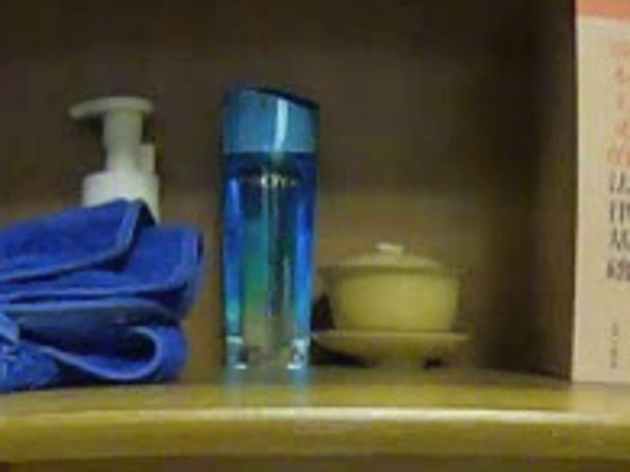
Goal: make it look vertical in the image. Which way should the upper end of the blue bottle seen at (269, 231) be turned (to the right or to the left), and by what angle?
0°
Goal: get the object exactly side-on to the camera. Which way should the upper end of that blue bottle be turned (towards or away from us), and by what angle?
turn it 1° towards us
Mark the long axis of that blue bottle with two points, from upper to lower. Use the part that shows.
(270, 85) and (269, 380)
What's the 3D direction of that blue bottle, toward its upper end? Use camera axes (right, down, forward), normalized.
(0.00, -1.00, 0.02)
